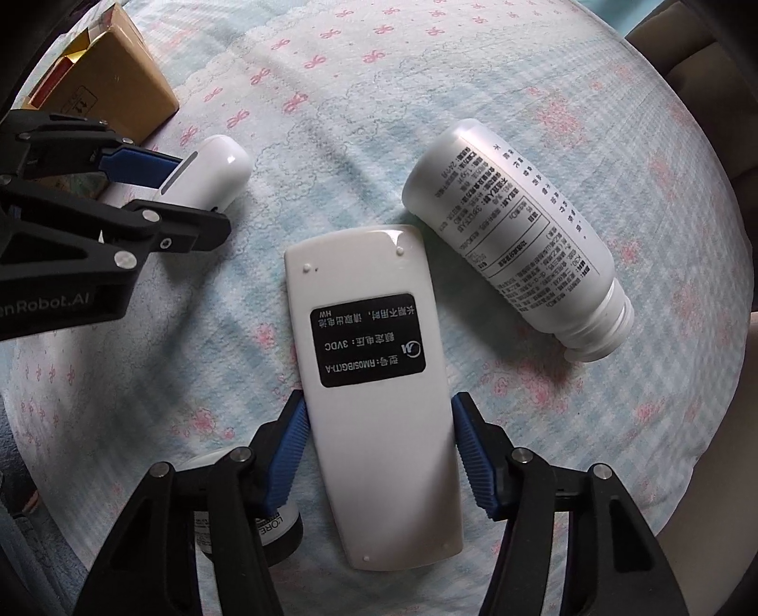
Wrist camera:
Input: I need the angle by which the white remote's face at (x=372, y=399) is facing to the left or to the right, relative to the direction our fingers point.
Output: 2° left
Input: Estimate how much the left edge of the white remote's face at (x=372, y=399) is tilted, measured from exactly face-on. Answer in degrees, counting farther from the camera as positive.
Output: 3
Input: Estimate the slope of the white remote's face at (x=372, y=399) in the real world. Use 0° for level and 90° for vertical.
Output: 2°
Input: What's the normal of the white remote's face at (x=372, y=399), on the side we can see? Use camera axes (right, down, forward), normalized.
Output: (-0.03, -0.11, -0.99)
